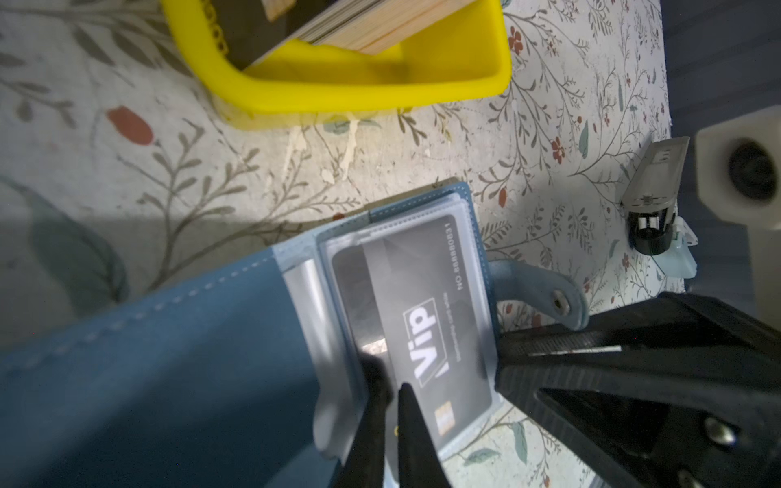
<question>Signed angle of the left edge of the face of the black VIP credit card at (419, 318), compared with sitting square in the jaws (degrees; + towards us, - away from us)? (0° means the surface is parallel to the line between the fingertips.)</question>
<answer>28</answer>
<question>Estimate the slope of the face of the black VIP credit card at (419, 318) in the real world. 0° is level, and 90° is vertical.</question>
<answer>7 degrees</answer>
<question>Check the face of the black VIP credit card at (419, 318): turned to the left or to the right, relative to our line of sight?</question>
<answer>to the right</answer>
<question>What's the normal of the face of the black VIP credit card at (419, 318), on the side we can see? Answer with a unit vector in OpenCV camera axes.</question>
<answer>[0.48, 0.00, -0.88]</answer>
